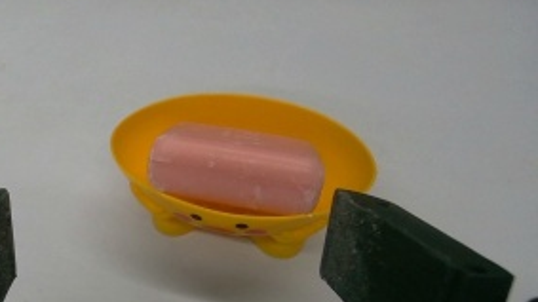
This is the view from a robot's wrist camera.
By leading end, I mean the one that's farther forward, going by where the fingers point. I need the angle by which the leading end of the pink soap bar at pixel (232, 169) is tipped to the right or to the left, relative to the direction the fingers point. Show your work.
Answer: Ends: left (151, 152); right (321, 188)
Axis, right to left (right, down, forward): (-0.98, -0.21, -0.02)
Fingers: (-0.30, -0.21, 0.93)
Result: Left by 71 degrees.
